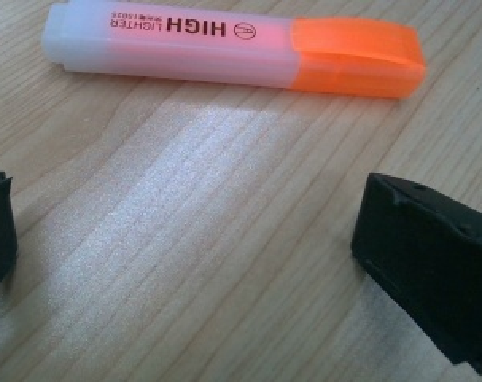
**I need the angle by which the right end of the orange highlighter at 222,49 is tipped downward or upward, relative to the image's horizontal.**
downward by 4°

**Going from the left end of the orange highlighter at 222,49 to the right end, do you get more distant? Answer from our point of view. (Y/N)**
Y

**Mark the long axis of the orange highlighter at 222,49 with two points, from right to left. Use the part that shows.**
427,64 and 42,37

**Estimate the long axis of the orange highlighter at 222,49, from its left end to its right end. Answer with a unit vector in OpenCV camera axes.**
x=0.97, y=0.07, z=0.23

